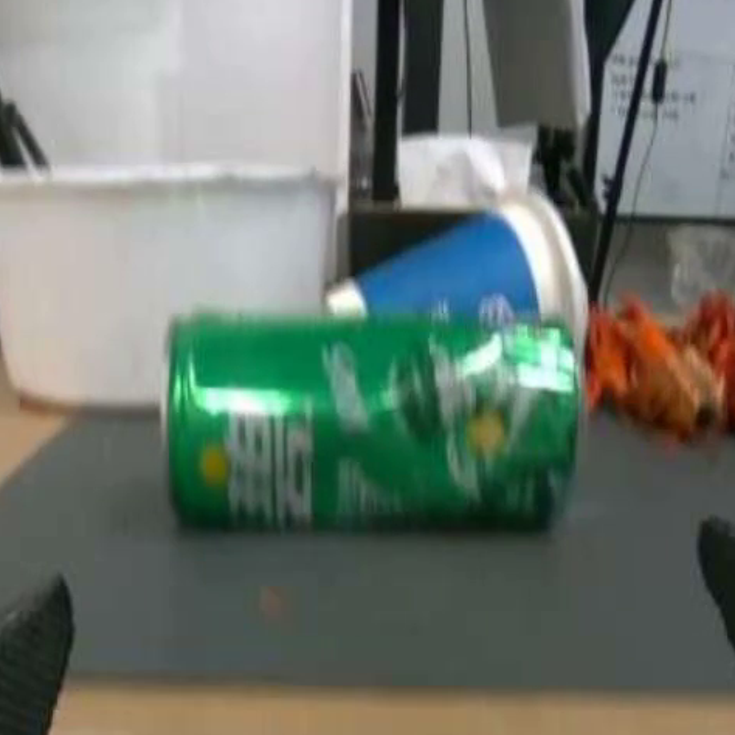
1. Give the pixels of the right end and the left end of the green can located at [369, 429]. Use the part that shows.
[581, 429] and [165, 430]
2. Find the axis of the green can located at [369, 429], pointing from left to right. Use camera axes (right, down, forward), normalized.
x=1.00, y=0.00, z=0.06
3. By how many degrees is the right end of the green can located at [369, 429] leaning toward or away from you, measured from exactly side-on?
Away from me by 4°.
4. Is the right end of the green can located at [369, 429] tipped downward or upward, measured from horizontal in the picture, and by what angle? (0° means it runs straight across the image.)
0°.
